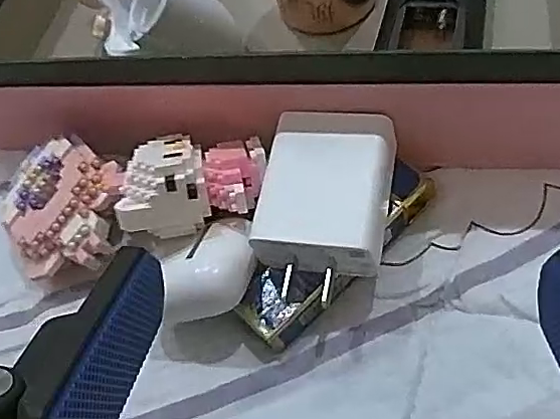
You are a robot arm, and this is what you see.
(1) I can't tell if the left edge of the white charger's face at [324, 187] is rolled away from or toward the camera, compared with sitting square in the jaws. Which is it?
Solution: away
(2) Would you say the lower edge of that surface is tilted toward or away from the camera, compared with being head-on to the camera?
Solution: toward
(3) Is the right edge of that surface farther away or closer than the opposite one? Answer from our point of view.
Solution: closer
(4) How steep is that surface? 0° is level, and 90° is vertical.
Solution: 0 degrees
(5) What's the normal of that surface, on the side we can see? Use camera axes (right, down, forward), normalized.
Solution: x=-0.25, y=-0.47, z=-0.85
